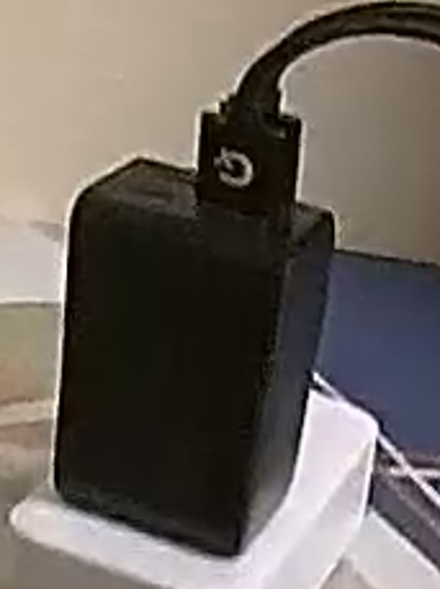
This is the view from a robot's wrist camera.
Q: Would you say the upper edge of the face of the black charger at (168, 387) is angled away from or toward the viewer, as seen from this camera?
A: Toward the viewer.
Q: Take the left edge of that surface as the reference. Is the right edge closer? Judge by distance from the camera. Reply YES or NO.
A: YES
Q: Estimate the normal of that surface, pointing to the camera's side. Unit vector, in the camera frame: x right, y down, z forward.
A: [-0.26, 0.30, -0.92]
